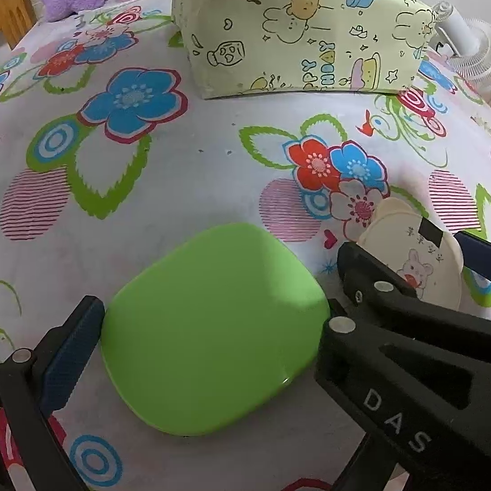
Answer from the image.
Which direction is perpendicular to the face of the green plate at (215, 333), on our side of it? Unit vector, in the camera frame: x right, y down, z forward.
x=0.00, y=-0.39, z=-0.92
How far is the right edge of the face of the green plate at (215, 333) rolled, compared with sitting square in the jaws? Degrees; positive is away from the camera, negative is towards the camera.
-8
